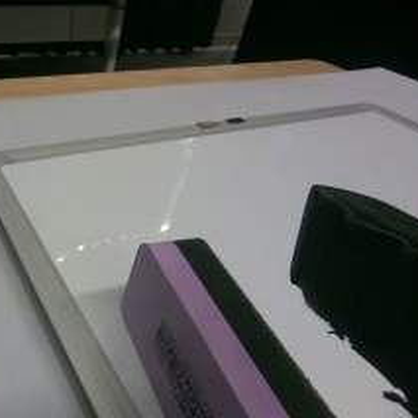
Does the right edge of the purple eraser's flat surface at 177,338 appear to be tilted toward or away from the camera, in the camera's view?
toward
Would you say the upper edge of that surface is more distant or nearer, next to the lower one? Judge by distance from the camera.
nearer
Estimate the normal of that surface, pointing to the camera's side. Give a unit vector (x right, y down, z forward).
(-0.81, 0.09, -0.57)
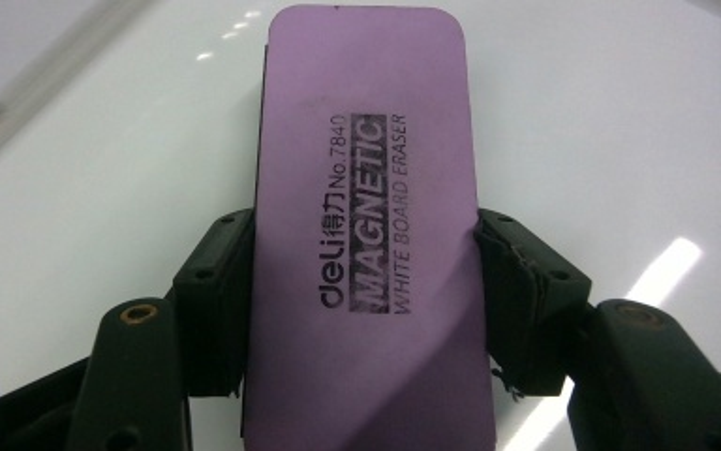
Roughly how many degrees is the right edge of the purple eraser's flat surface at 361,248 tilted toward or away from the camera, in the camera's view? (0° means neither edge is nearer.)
6 degrees away
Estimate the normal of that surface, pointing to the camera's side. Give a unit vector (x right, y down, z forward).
(0.11, -0.23, -0.97)
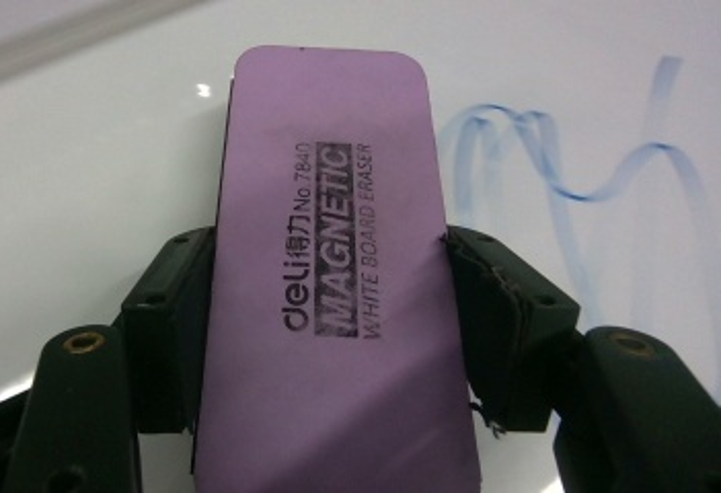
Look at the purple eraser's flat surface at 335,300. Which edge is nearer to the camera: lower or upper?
lower
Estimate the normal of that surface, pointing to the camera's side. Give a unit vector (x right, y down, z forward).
(0.21, -0.34, -0.92)
